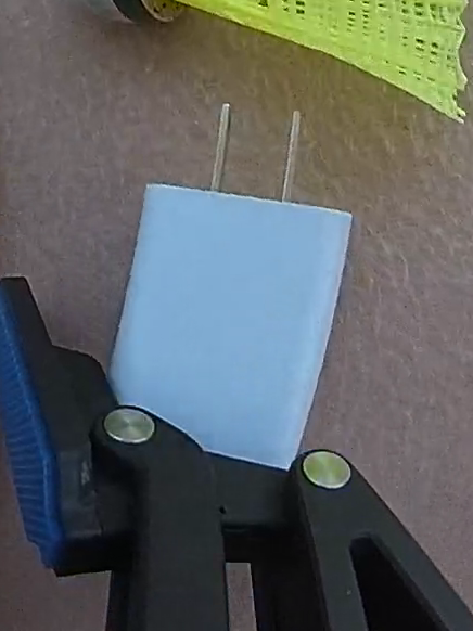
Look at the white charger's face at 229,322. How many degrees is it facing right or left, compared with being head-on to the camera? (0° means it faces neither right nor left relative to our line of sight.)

3 degrees left

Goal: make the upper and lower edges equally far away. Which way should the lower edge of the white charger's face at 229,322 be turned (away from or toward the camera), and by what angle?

turn it 4 degrees toward the camera

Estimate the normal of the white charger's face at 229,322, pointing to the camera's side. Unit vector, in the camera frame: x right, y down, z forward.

[-0.05, 0.06, -1.00]

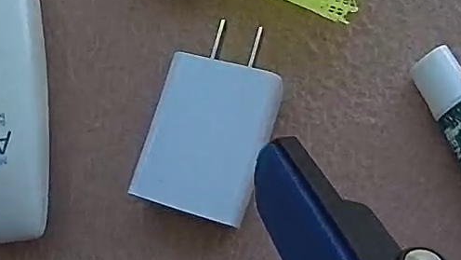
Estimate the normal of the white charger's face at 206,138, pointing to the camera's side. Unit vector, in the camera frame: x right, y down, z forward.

[-0.15, -0.20, -0.97]

